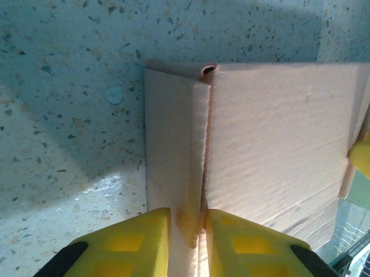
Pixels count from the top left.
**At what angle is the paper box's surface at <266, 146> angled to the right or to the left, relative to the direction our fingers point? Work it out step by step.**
Normal (right, down, forward): x=0.55, y=0.30, z=-0.78
Fingers: x=0.02, y=-0.46, z=0.89
Result: 35° to the right

